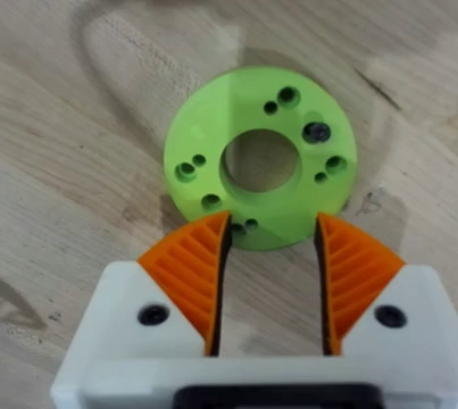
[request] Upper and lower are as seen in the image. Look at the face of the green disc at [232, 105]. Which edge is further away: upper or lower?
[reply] Lower
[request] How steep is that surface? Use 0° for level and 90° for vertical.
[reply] 1 deg
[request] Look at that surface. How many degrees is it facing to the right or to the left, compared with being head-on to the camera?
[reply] Left by 2 deg
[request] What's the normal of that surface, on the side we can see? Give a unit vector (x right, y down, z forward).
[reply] x=-0.04, y=0.42, z=-0.91
